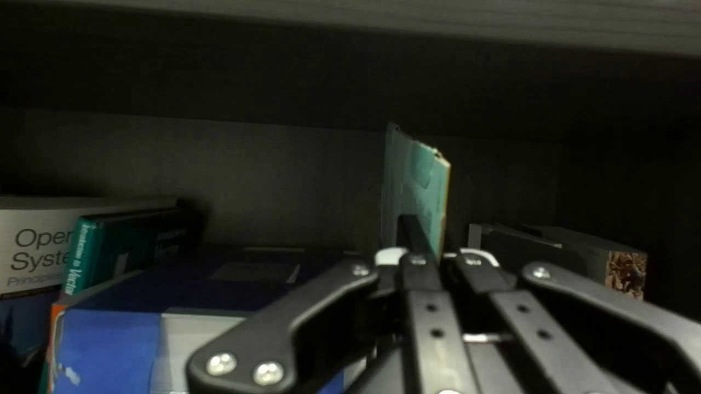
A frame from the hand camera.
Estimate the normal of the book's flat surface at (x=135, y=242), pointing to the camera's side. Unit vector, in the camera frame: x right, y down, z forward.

(0.98, 0.14, -0.11)

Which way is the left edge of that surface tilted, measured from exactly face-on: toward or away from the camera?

toward

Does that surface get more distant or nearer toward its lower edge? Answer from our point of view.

more distant

